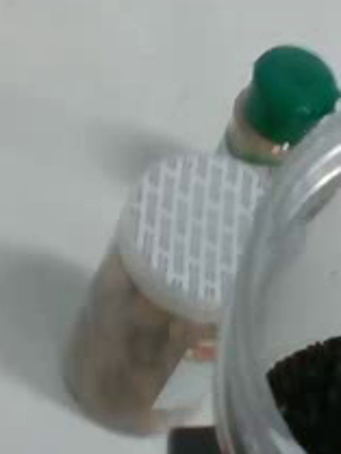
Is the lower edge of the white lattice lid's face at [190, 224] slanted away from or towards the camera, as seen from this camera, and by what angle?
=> towards the camera by 34°
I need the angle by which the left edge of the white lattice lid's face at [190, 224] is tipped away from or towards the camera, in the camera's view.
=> towards the camera by 18°
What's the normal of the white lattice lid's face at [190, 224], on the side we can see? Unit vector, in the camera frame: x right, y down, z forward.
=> x=0.25, y=-0.53, z=-0.81
